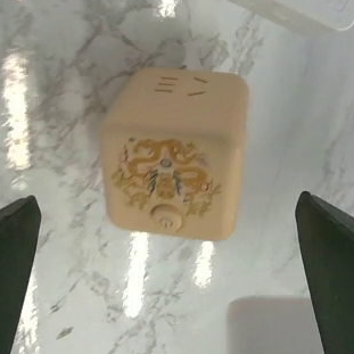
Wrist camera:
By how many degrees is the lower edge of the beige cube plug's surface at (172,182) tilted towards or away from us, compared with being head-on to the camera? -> 36 degrees away
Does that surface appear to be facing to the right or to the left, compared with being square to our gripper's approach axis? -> Left
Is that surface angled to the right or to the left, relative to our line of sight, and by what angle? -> 11 degrees left
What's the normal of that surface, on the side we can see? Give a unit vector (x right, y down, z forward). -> x=-0.15, y=0.57, z=-0.81
